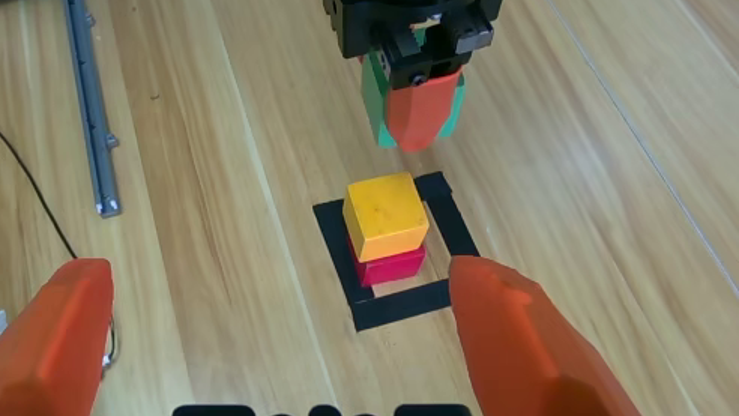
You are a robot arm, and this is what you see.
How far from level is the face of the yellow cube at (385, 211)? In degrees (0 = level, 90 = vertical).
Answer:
1 deg
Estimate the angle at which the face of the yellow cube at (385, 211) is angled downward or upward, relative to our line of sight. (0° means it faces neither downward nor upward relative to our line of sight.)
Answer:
26 deg up
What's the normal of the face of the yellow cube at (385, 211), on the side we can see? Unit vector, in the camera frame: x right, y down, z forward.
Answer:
x=0.09, y=-0.44, z=-0.89
